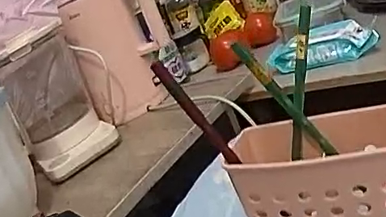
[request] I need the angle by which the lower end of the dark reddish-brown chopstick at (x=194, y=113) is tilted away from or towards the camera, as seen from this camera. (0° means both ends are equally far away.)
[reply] 6 deg away
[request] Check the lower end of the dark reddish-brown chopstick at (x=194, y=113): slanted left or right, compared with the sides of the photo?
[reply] right
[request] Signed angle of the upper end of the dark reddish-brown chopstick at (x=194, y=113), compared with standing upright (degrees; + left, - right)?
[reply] 17
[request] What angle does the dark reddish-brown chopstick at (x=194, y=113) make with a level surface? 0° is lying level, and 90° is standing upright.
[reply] 69 deg
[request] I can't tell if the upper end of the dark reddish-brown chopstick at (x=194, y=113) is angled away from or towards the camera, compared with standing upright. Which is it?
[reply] away
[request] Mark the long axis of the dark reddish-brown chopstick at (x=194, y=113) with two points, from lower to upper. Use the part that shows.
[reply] (x=238, y=164) and (x=152, y=61)
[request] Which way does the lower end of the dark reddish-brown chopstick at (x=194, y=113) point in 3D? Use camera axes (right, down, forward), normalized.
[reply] x=0.65, y=0.76, z=0.09
